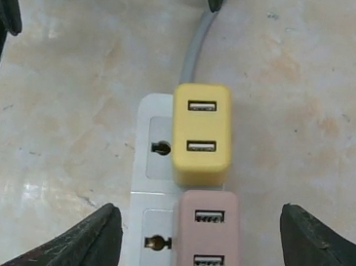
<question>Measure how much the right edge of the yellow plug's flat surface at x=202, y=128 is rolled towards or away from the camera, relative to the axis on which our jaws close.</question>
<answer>Away by 2 deg.</answer>
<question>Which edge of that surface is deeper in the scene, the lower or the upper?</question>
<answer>Upper.</answer>
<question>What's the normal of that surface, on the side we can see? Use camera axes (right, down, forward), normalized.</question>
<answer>x=-0.03, y=-0.29, z=-0.96</answer>
